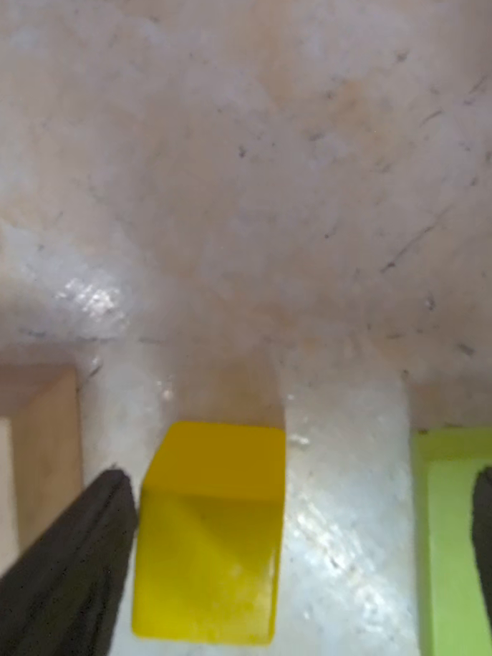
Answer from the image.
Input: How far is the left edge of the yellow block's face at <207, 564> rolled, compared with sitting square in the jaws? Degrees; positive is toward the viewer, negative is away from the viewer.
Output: 2
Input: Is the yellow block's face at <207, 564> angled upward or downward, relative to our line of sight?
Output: down
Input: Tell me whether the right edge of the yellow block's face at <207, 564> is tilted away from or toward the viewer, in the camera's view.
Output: toward
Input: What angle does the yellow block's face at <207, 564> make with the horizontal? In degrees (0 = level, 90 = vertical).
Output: 7 deg
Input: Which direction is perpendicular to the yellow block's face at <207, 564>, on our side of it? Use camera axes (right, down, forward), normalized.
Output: [-0.08, 0.15, -0.99]
